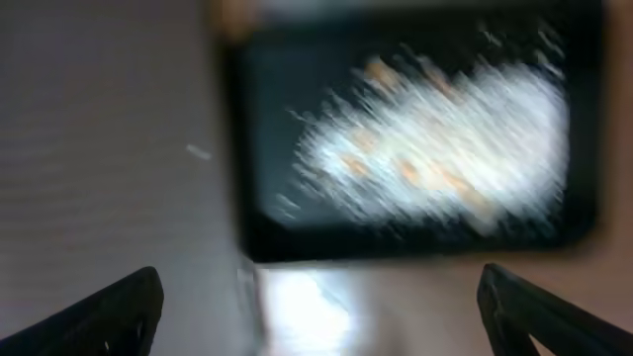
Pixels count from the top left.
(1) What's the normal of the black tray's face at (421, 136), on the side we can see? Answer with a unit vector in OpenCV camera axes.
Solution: [-0.11, 0.13, -0.99]
